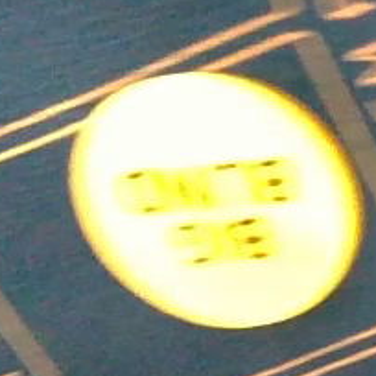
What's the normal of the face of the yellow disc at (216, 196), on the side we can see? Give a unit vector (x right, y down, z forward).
x=-0.44, y=0.19, z=-0.87
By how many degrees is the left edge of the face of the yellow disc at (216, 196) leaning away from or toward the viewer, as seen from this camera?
26 degrees away
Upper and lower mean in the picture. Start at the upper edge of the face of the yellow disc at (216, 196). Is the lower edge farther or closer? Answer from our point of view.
Farther
